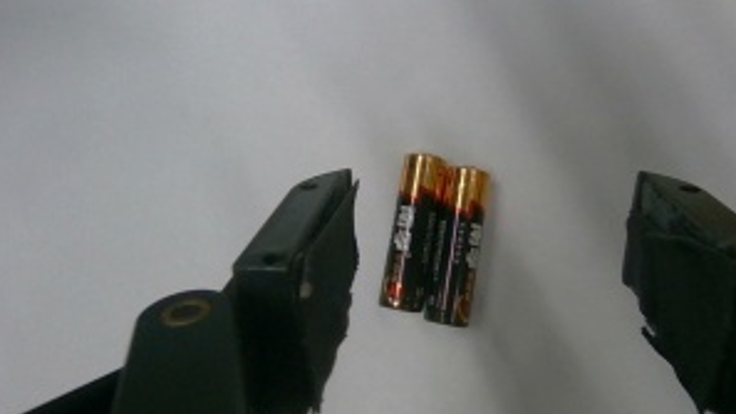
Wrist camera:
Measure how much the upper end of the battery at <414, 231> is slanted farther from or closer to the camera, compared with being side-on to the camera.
farther by 3°

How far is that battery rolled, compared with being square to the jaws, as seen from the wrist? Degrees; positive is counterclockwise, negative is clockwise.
-9

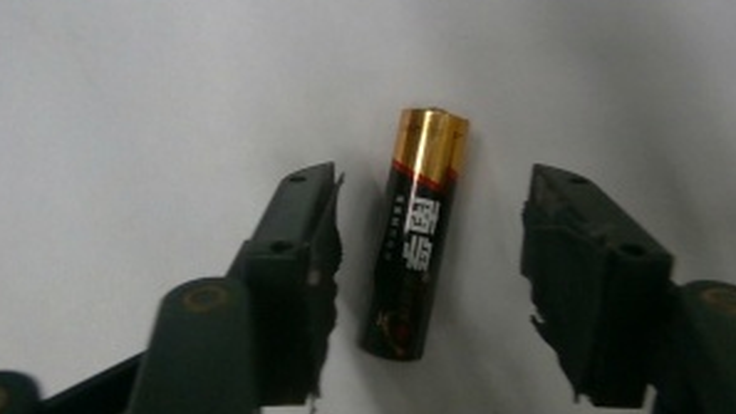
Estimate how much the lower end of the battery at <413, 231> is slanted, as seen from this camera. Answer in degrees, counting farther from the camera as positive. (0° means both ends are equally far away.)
5

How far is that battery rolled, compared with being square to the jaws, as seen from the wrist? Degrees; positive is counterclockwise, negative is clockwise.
-10

